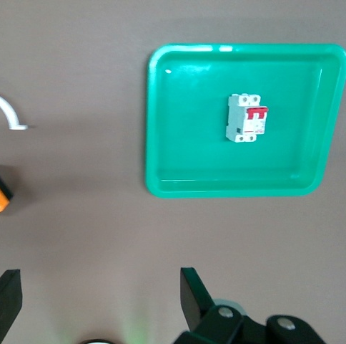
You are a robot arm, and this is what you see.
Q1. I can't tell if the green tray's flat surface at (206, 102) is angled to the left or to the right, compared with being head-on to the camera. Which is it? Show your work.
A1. Normal (right, down, forward): x=0.21, y=0.30, z=-0.93
Result: Right

